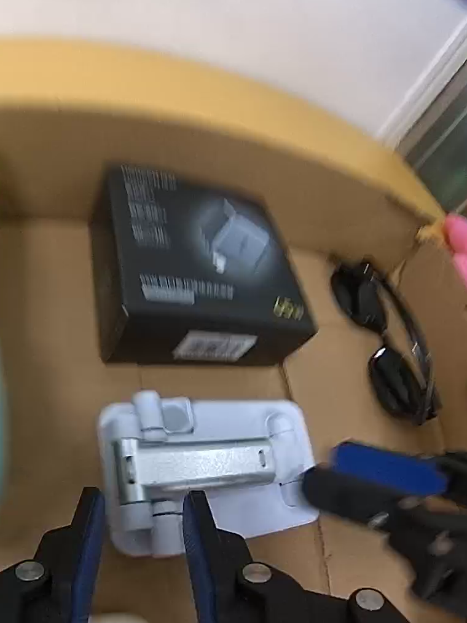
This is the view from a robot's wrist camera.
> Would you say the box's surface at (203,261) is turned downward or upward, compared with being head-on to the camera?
Up.
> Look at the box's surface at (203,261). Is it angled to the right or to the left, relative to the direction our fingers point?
Right.
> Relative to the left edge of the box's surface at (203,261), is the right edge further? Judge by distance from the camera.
Yep.
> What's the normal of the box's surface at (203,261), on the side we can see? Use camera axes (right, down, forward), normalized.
[0.50, -0.50, -0.70]
